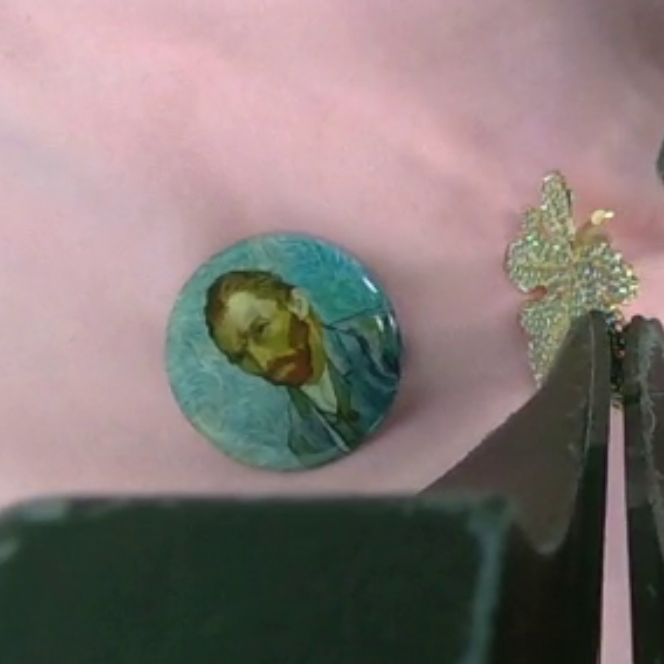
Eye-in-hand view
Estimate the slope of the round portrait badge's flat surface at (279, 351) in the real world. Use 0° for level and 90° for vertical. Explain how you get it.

Normal (right, down, forward): [-0.31, 0.10, -0.95]
Up: [-0.30, 0.10, -0.95]
Result: 1 degree

